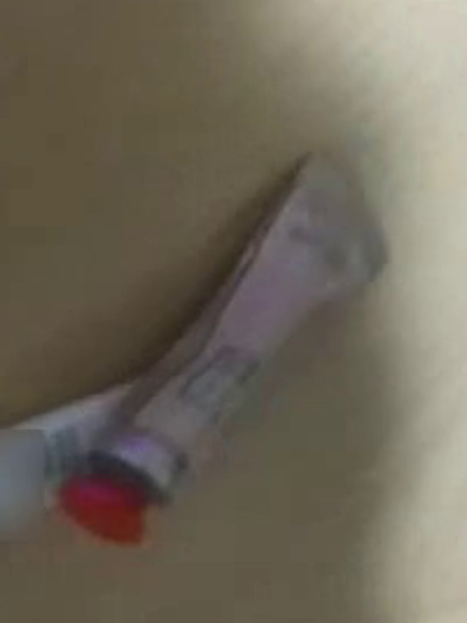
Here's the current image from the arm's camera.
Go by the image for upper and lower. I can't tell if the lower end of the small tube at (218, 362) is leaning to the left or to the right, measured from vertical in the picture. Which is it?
To the left
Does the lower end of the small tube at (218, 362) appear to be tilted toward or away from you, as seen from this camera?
Toward me
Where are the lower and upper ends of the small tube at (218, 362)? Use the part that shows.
(83, 528) and (367, 179)
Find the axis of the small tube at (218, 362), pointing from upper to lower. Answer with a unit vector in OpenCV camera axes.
[-0.51, 0.72, -0.48]
